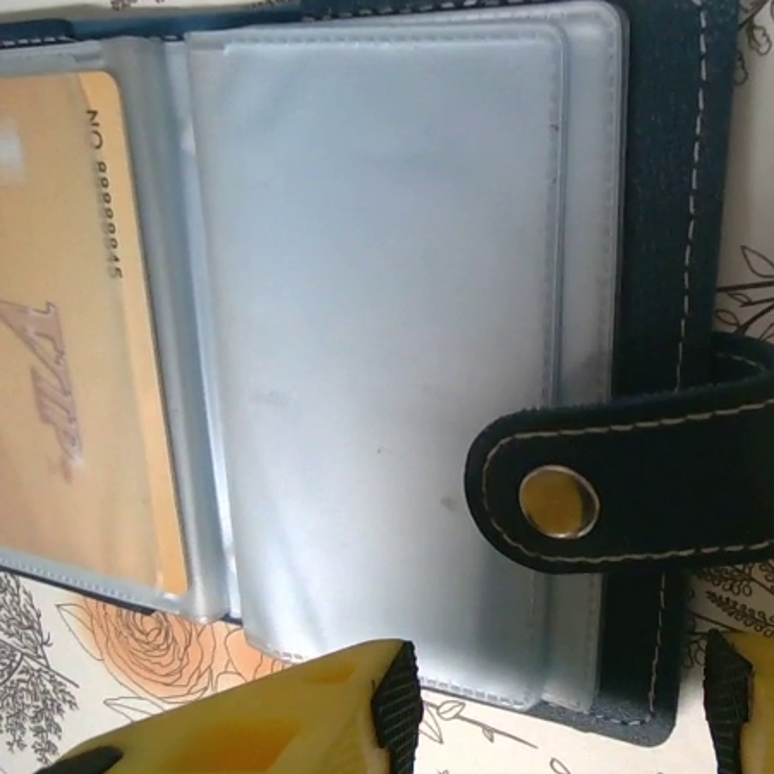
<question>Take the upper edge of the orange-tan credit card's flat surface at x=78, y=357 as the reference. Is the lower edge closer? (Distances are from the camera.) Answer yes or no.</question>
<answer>No</answer>
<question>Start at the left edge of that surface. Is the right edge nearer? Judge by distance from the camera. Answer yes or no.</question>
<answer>Yes</answer>
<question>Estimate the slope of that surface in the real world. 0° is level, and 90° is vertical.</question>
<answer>1°</answer>
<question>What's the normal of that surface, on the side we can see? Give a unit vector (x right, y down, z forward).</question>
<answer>x=-0.55, y=0.23, z=-0.80</answer>
